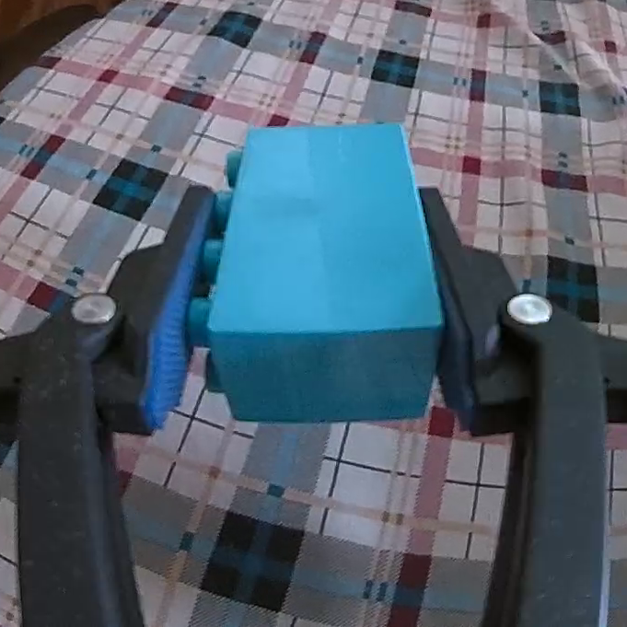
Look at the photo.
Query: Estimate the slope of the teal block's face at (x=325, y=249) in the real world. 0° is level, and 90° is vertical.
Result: 15°.
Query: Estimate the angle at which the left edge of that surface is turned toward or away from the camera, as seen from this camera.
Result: Away from the camera by 3°.
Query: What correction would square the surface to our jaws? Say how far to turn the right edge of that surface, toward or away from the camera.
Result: Turn it away from the camera by 4°.
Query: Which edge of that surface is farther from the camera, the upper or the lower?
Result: The upper edge.
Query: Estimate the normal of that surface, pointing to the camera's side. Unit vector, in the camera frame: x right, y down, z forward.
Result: [-0.05, -0.61, -0.79]
